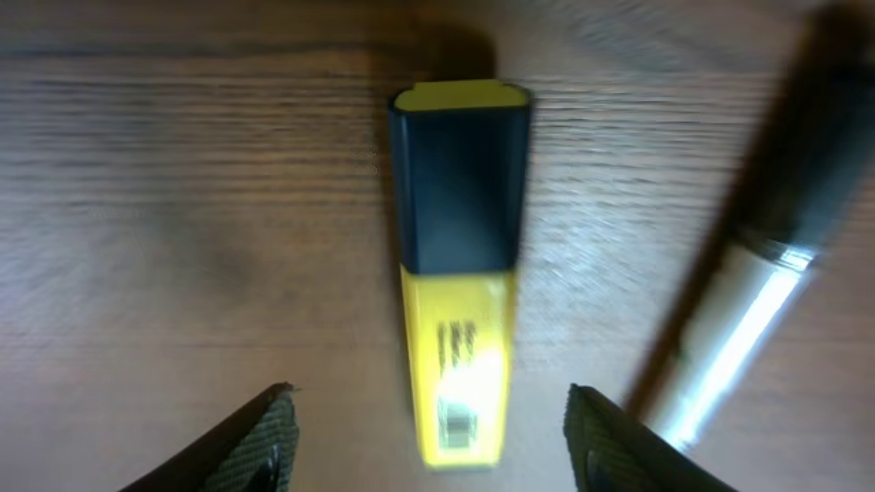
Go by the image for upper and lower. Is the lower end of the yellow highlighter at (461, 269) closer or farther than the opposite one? Farther
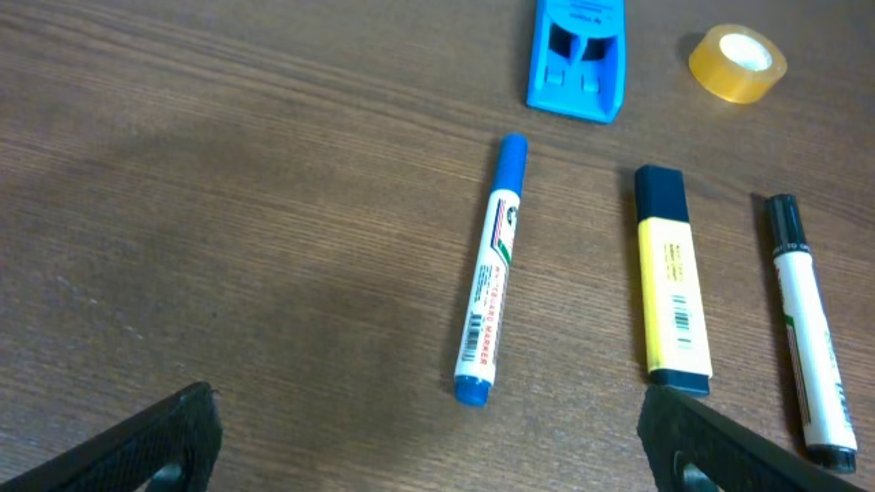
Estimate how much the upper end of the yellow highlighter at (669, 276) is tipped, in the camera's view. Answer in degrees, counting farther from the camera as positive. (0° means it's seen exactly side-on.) 27
